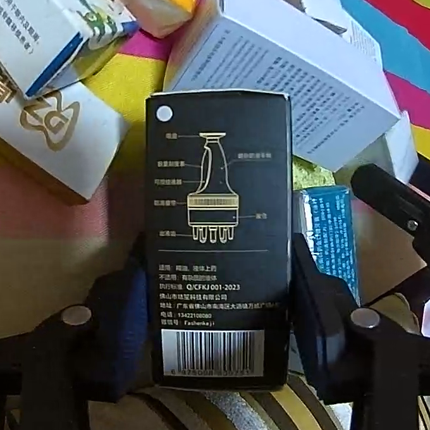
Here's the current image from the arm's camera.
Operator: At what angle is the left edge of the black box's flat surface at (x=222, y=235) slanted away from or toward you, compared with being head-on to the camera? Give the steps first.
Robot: Normal (right, down, forward): x=-0.08, y=0.13, z=-0.99
Result: 3° away.
